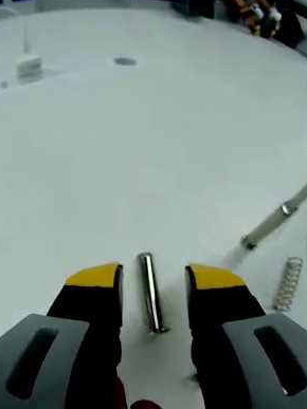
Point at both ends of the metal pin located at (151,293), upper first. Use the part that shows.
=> (144,252) and (157,333)
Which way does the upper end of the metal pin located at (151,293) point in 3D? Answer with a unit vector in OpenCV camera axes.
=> [-0.16, -0.86, 0.48]
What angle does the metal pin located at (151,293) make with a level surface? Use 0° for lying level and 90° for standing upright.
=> 1 deg
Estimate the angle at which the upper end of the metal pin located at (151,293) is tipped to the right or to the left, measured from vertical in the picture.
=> 9 deg to the left
